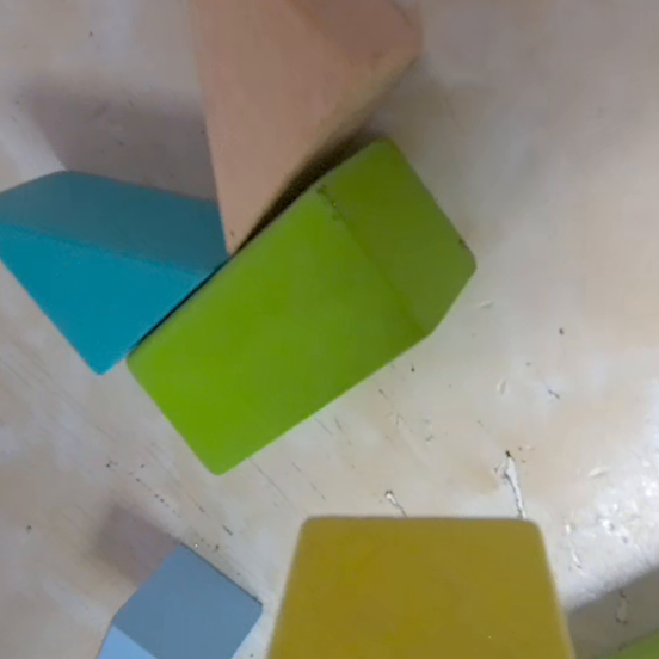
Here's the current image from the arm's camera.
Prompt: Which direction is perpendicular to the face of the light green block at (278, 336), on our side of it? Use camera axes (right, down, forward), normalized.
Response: (-0.44, 0.41, -0.80)

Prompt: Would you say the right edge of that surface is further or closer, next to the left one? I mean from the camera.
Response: Closer.

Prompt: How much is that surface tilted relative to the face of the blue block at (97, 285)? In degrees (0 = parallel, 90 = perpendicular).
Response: 0 deg.

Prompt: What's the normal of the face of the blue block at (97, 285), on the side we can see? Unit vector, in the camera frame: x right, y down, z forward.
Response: (-0.44, 0.41, -0.80)

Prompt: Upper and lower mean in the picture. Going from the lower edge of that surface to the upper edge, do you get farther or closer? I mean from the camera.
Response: Closer.

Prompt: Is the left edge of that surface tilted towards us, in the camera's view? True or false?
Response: False.

